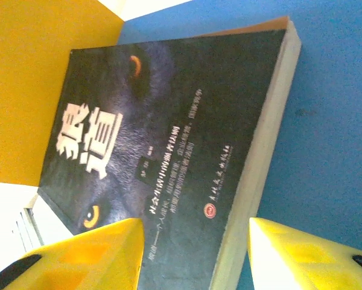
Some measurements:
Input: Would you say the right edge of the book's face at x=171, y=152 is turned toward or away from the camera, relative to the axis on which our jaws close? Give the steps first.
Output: Normal (right, down, forward): (-0.65, -0.19, -0.73)
Line between the fingertips: (1.00, 0.01, -0.05)
Result: Toward.
